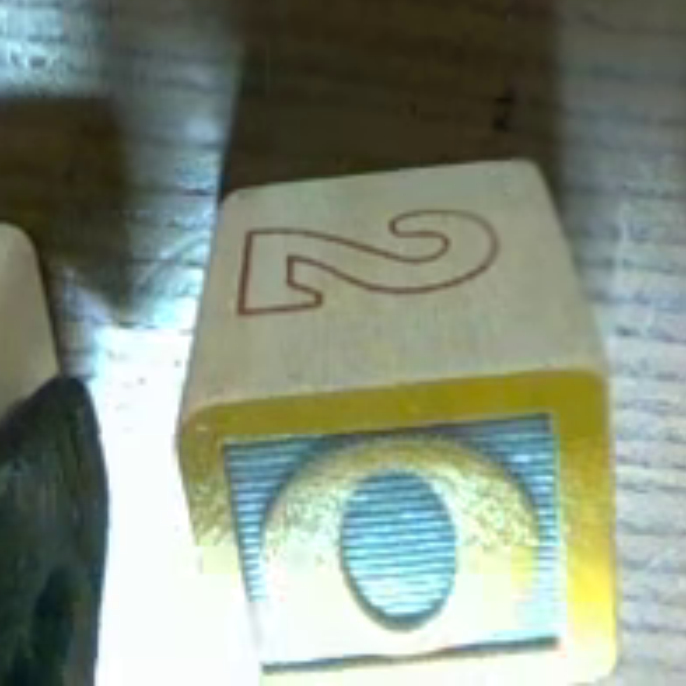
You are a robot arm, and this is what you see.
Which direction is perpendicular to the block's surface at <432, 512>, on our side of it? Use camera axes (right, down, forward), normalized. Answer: (0.00, 0.49, -0.87)
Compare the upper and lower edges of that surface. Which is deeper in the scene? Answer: Lower.
